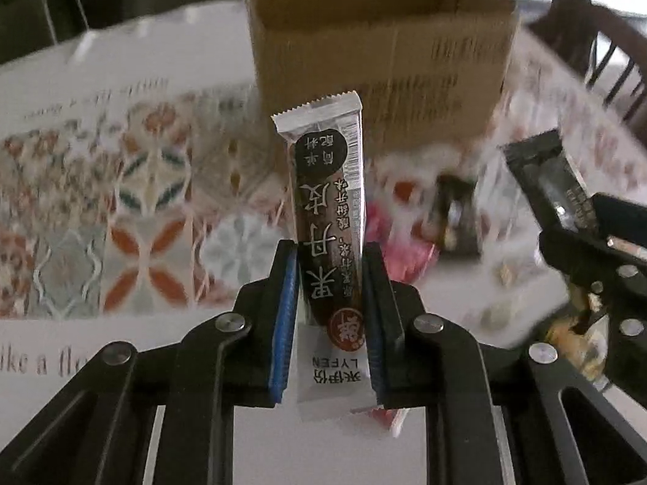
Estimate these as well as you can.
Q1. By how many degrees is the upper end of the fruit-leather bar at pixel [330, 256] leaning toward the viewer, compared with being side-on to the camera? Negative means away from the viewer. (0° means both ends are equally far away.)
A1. 0

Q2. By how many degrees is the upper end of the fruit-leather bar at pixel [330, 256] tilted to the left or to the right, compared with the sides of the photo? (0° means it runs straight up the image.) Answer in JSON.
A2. {"direction": "left", "degrees": 3}

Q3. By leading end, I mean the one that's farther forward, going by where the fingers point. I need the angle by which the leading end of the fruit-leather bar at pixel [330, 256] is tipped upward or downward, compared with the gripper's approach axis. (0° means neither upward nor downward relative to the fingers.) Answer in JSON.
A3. {"direction": "up", "degrees": 59}

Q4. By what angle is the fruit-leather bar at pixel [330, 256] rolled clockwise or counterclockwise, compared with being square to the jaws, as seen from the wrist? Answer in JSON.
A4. {"direction": "CCW", "degrees": 4}

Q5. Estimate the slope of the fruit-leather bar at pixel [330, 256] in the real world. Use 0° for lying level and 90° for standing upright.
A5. 28 degrees

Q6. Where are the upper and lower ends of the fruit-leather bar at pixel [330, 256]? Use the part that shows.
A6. [321, 93] and [339, 416]

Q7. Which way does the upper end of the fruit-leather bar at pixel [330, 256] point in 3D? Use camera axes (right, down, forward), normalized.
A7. x=-0.05, y=-1.00, z=0.04

